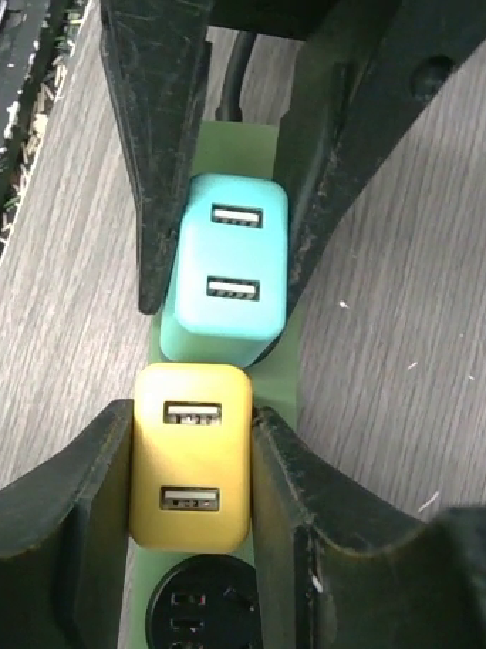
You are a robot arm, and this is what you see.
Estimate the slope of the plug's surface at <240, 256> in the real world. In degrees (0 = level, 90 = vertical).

10°

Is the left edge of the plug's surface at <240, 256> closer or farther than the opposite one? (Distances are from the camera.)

closer

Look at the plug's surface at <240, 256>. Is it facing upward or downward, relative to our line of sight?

upward

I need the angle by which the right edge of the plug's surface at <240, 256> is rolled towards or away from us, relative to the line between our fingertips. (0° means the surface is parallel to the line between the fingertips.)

8° away from us

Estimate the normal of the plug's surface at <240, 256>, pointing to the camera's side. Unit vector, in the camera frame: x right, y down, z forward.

[0.21, -0.22, -0.95]

